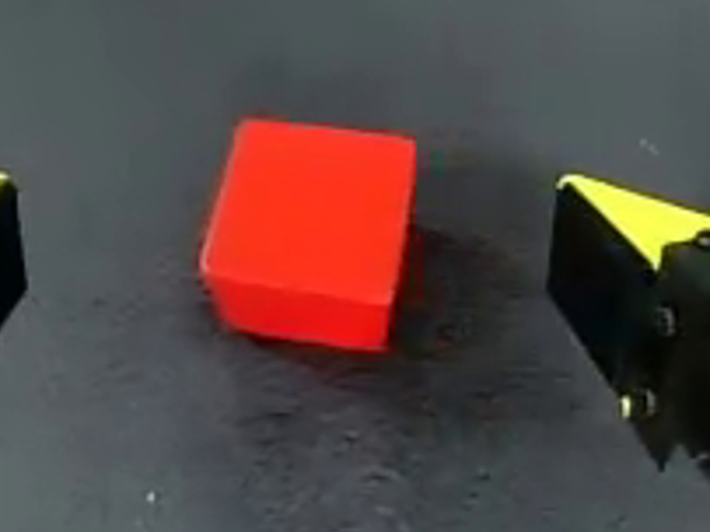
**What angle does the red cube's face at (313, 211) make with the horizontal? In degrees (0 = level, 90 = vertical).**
5 degrees

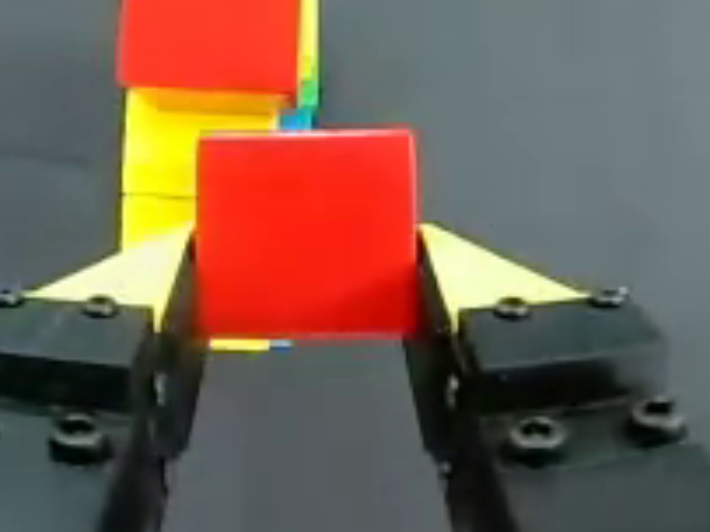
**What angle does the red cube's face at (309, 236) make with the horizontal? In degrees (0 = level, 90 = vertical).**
5 degrees

